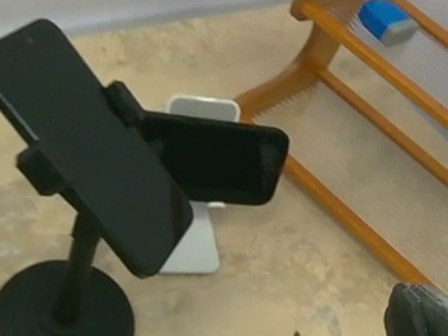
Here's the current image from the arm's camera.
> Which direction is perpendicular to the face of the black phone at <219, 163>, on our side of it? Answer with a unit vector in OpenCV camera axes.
x=0.30, y=0.43, z=-0.85
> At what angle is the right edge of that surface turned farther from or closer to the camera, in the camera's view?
Farther from the camera by 19 degrees.
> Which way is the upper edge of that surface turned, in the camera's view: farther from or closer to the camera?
Closer to the camera.
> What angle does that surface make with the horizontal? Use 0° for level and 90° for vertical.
67 degrees.
